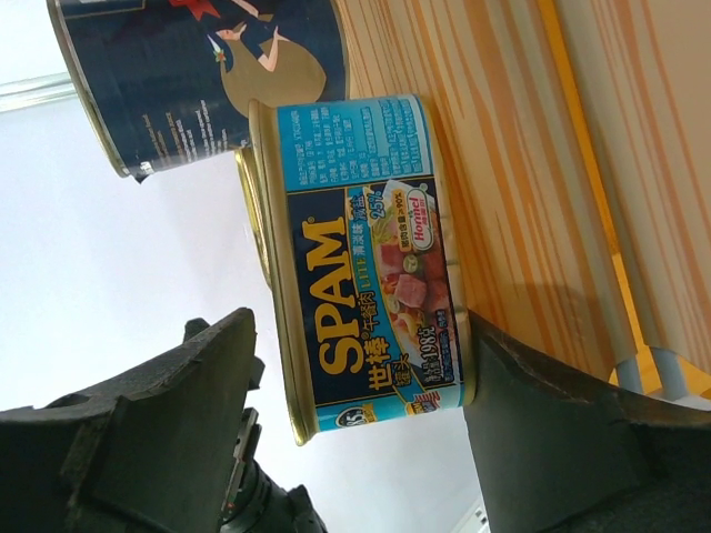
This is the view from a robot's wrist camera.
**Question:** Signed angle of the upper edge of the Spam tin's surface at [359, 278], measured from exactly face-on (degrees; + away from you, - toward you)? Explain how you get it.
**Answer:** Normal (right, down, forward): (0.05, -0.04, -1.00)
Result: 1

